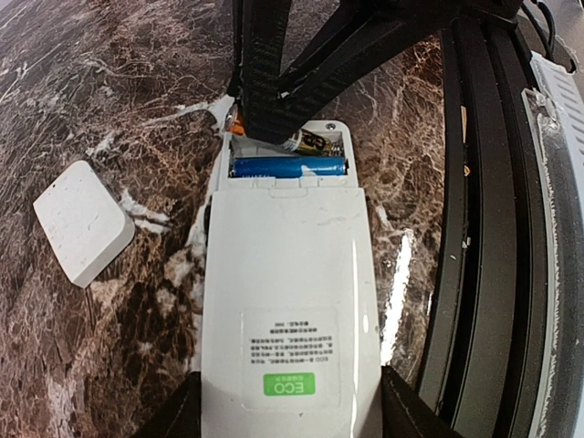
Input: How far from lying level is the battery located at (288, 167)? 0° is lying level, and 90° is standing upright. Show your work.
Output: Ends: right (345, 166); left (231, 169)
Axis, left to right (right, down, forward): x=1.00, y=-0.02, z=-0.03
Up: x=-0.01, y=-0.42, z=-0.91
Result: 1 degree
